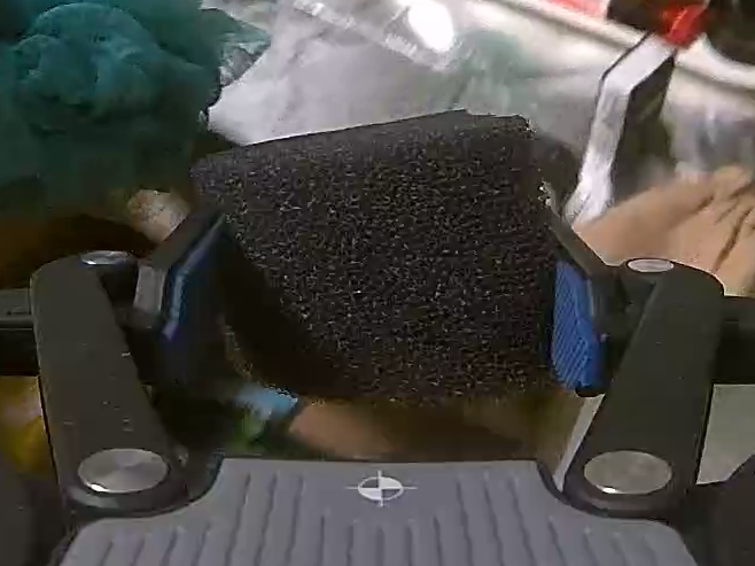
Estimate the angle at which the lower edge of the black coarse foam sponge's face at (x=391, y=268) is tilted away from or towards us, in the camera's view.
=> 2° away from us
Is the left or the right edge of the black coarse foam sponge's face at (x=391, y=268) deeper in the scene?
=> the left edge
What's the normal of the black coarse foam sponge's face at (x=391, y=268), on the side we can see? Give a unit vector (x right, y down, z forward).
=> [-0.16, 0.05, -0.99]
